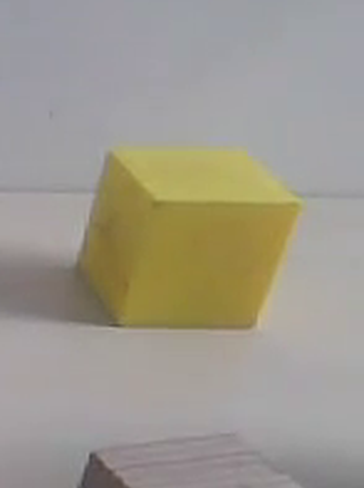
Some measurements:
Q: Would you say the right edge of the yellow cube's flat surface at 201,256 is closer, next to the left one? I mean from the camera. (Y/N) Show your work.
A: Normal (right, down, forward): x=0.32, y=0.52, z=-0.79
Result: N
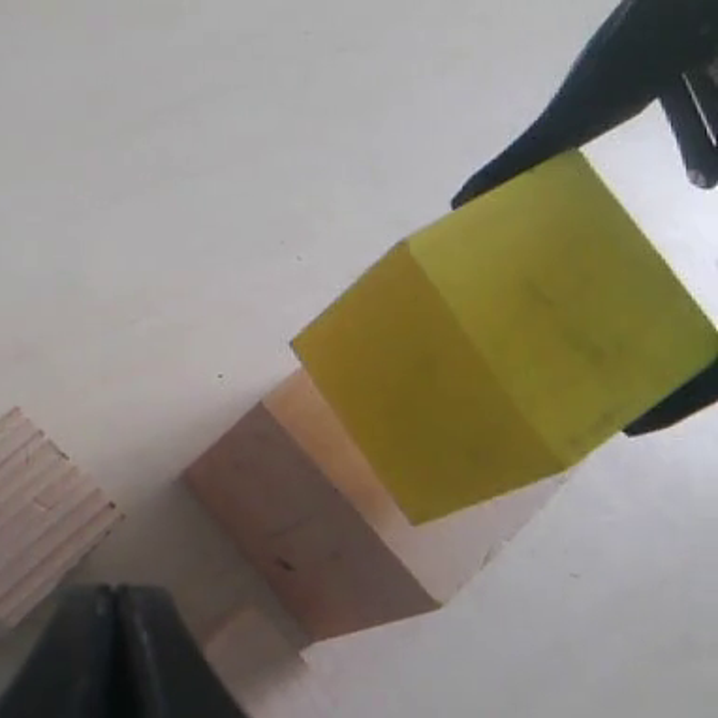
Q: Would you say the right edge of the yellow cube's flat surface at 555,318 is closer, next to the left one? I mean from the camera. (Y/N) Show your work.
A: Normal (right, down, forward): x=0.22, y=-0.23, z=-0.95
Result: N
